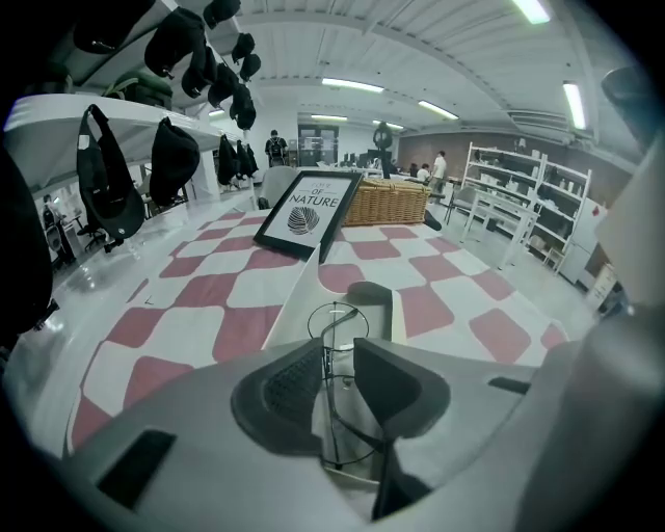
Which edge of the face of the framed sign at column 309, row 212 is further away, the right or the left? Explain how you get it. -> Normal (right, down, forward): [-0.21, -0.40, -0.89]
Result: left
